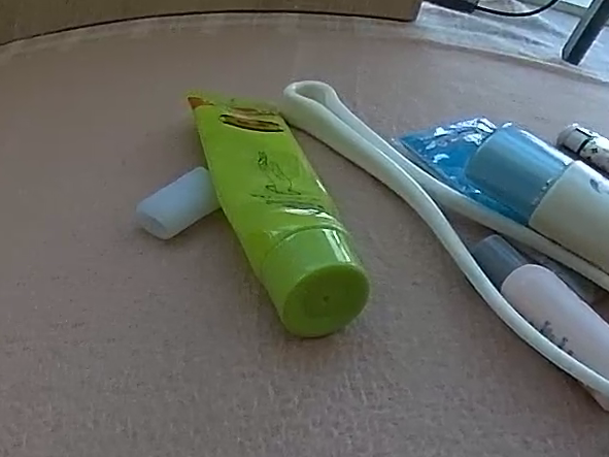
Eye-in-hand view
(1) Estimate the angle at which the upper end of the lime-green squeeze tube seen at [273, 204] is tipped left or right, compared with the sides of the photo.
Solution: 27 deg left
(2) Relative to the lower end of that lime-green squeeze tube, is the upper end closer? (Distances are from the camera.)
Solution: No
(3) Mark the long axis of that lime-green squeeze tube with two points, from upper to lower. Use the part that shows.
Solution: [213, 81] and [339, 329]
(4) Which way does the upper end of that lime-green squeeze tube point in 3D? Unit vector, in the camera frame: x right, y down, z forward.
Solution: x=-0.31, y=-0.54, z=0.78
